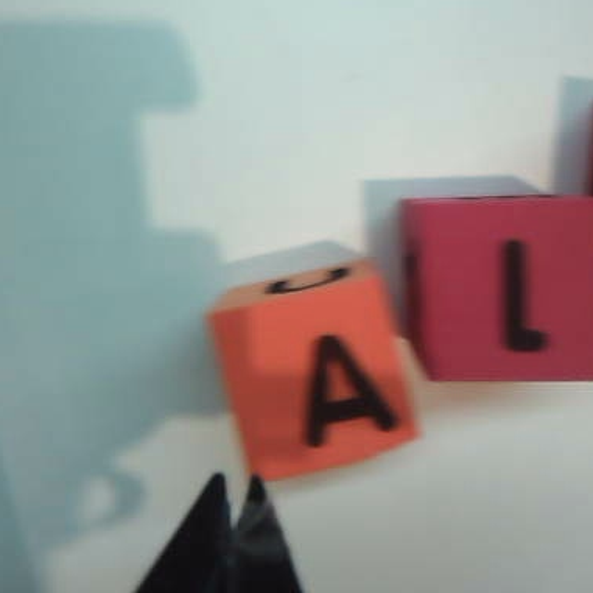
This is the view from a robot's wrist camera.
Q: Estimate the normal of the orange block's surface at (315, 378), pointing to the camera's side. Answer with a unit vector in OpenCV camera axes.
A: (-0.05, 0.16, -0.99)
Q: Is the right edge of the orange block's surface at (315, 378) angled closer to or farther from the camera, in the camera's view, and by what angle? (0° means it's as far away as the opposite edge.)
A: 1° closer to the camera.
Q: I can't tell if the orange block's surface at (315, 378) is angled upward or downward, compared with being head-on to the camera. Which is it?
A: Downward.
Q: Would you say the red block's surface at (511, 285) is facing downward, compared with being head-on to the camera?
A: Yep.
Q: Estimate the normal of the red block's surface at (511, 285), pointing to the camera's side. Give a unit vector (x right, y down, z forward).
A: (-0.07, 0.16, -0.98)
